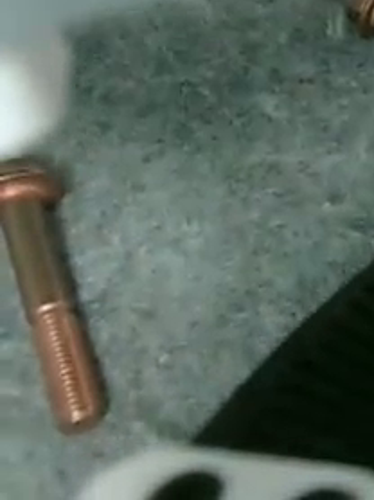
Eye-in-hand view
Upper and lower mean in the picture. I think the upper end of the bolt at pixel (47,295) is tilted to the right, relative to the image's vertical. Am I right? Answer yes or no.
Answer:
No
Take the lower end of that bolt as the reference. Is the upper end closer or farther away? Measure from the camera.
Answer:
Farther away
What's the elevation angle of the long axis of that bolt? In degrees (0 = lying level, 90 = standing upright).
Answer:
2 deg
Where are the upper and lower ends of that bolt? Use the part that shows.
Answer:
(14,163) and (83,430)
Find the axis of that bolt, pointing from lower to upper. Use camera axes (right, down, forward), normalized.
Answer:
(-0.30, -0.80, 0.53)
